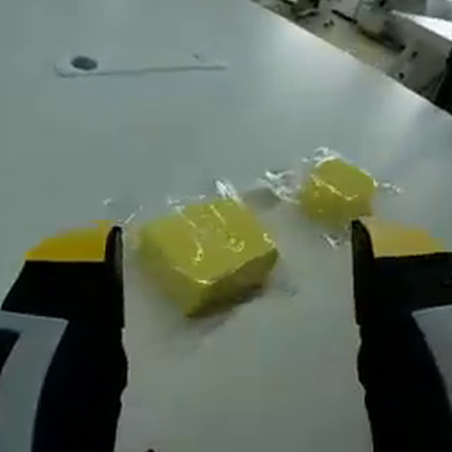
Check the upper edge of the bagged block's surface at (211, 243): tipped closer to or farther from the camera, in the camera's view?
Farther.
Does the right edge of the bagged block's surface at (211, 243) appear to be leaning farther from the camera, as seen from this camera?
Yes.
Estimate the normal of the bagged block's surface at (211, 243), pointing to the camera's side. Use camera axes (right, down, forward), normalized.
x=0.24, y=-0.66, z=-0.71
